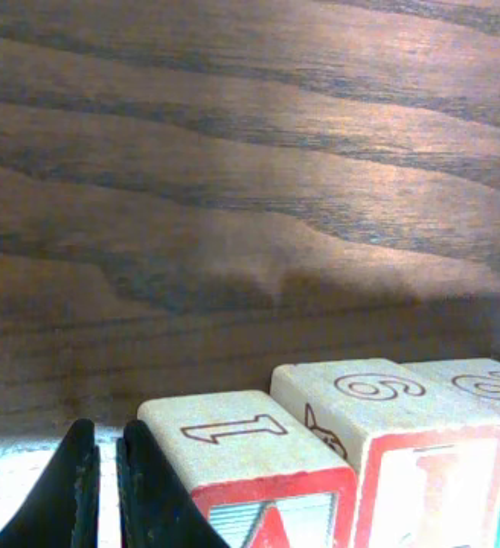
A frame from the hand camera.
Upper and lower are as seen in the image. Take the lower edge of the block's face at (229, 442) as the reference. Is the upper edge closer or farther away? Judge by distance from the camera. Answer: farther away
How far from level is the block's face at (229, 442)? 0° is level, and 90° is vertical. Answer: 89°
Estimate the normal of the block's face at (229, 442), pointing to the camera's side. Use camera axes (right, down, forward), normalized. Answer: [0.06, -0.98, -0.18]
